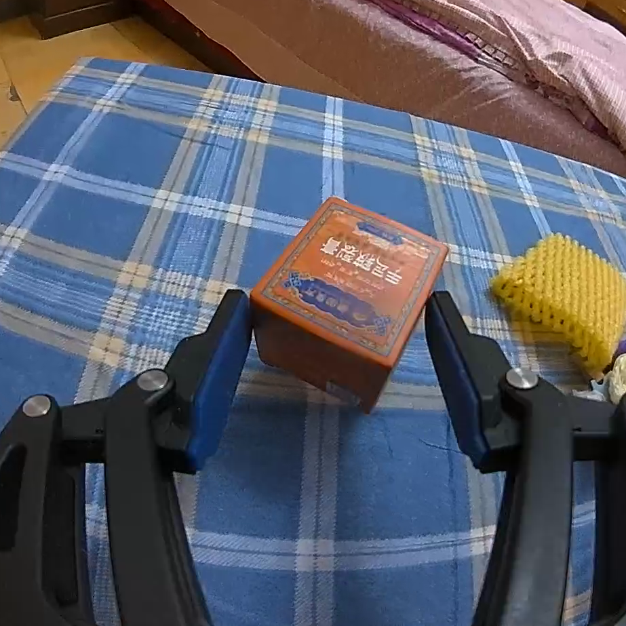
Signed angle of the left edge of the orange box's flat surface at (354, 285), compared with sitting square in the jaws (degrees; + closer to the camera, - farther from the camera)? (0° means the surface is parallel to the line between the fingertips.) 1
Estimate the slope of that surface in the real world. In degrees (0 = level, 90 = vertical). 15 degrees
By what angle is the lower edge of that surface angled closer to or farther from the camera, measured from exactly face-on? Closer by 30 degrees
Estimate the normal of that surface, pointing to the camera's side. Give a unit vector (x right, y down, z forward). (-0.03, -0.45, -0.89)
